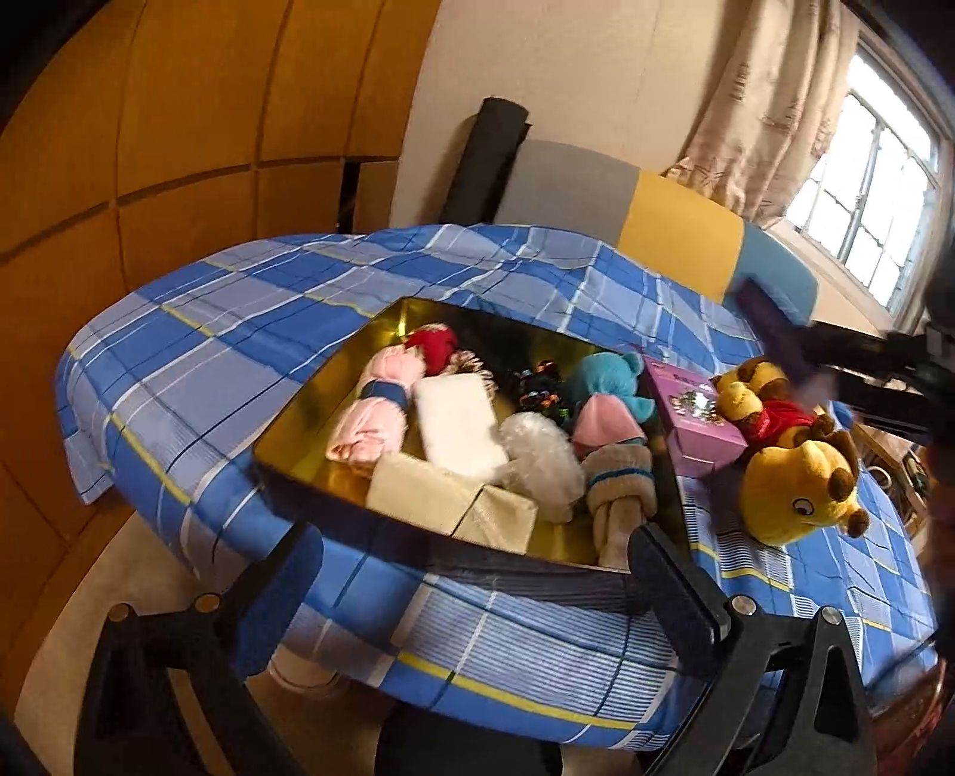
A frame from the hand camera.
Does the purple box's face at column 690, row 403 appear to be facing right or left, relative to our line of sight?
Right.
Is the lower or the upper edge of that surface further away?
Upper.
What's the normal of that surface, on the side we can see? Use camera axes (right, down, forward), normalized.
(0.19, -0.77, -0.61)
